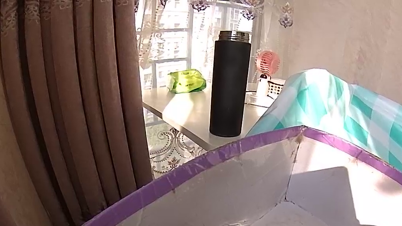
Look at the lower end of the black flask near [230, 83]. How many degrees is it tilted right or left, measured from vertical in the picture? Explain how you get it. Ends: lower [224, 136]; upper [236, 31]
Result: left by 7 deg
